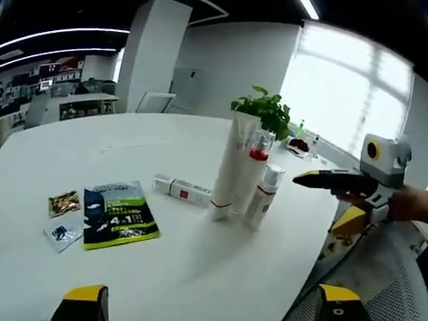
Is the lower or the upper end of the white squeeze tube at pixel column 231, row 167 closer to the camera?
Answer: The upper end
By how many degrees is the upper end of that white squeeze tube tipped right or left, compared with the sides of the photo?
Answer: Right by 16°
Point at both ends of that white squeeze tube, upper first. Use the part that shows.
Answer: column 246, row 114 and column 215, row 220
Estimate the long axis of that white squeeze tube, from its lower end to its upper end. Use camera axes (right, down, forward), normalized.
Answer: [0.23, -0.91, -0.34]
